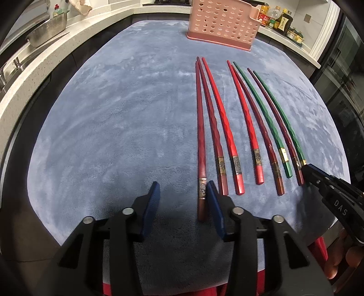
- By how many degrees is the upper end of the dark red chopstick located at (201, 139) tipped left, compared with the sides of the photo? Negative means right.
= 2
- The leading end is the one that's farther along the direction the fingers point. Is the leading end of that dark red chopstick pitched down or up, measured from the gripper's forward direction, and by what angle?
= up by 48 degrees
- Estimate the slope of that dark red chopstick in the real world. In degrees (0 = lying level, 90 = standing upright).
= 0 degrees
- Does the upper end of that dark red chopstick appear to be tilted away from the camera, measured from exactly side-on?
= yes
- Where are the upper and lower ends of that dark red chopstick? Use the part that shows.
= (196, 57) and (201, 221)
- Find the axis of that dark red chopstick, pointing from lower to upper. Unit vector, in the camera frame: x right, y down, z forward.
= [0.04, -0.90, 0.44]
